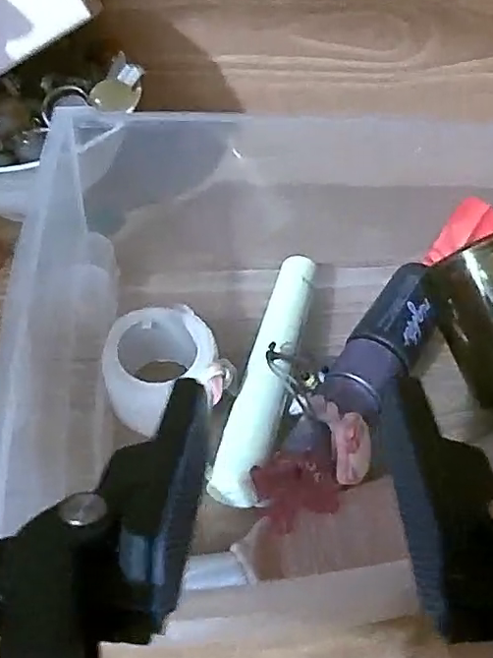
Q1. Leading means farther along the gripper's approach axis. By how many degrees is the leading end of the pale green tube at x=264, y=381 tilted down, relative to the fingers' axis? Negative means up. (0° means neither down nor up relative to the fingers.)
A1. -22

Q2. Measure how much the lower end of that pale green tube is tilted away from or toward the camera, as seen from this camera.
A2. 40 deg toward the camera.

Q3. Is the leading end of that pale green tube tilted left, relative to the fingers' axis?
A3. No.

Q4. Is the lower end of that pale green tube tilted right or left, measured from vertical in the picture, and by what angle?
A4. 18 deg left.

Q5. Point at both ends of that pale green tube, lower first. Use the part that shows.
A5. x=224, y=506 and x=305, y=256

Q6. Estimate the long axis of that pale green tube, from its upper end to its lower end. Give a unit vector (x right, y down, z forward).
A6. [-0.27, 0.70, -0.67]

